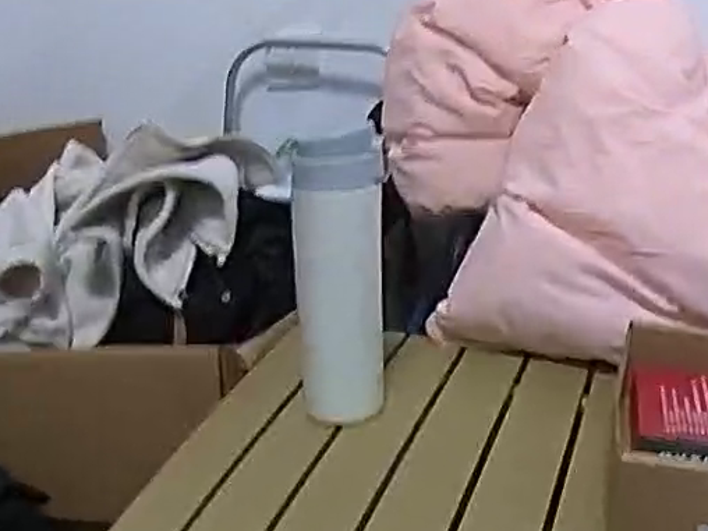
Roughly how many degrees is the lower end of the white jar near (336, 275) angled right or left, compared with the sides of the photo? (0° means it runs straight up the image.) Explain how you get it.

Ends: lower (344, 423); upper (334, 129)
Result: right by 2°

